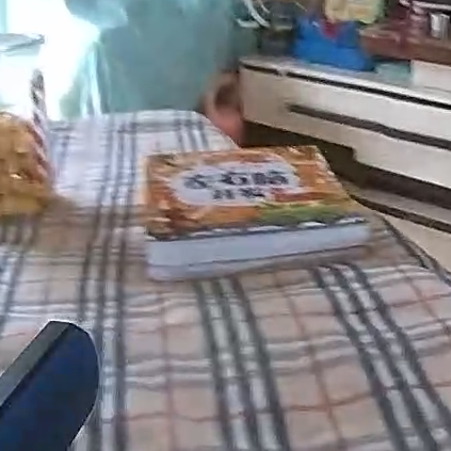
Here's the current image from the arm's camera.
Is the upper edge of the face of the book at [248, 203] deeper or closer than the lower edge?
deeper
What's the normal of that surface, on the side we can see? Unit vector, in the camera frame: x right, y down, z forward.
x=-0.03, y=-0.89, z=-0.45
